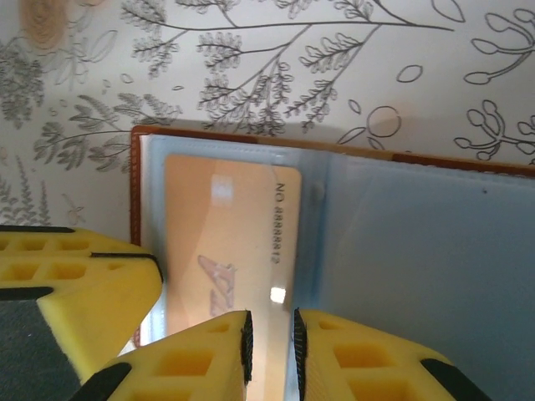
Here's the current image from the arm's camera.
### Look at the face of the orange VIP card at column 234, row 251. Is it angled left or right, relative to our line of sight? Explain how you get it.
Normal (right, down, forward): x=-0.51, y=0.14, z=-0.85
Result: left

